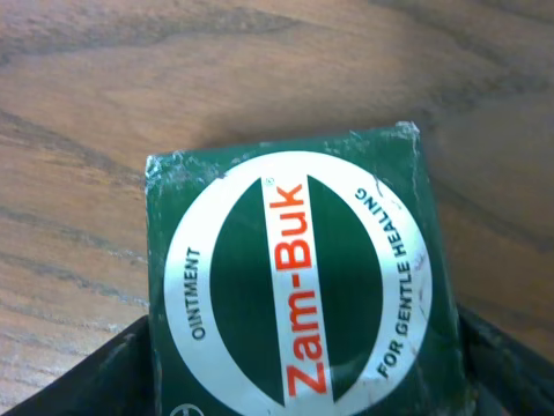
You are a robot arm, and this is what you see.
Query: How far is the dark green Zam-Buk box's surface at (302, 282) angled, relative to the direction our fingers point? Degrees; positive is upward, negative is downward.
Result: 35
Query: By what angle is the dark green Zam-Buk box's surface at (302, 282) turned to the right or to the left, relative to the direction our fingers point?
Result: 0 deg
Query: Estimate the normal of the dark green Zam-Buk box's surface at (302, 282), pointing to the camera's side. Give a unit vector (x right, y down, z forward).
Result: (-0.04, -0.18, -0.98)
